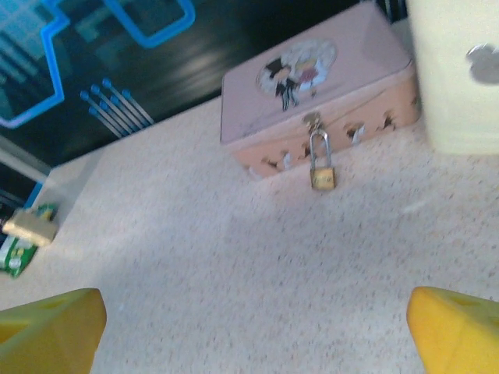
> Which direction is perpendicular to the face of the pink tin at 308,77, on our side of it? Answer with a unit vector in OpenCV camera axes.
[-0.47, -0.53, -0.71]
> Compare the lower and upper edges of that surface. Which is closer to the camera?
the lower edge
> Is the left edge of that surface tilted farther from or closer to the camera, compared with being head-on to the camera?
farther from the camera
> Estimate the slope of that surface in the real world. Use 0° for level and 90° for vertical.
1 degree
